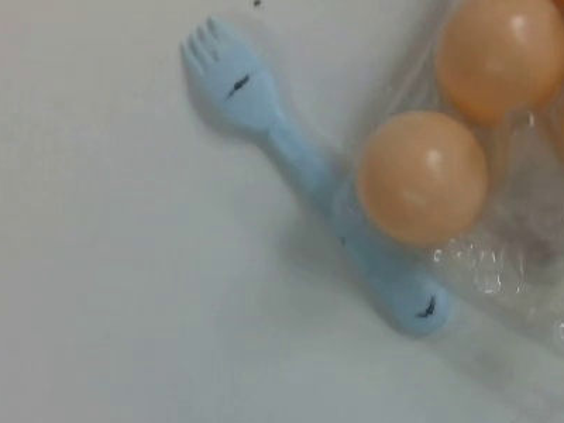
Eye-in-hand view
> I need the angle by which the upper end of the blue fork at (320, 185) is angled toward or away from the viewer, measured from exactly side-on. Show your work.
Ends: upper (192, 33); lower (440, 328)
Axis, lower to upper (right, down, forward): [-0.59, -0.71, 0.38]
Result: Away from the viewer by 23°
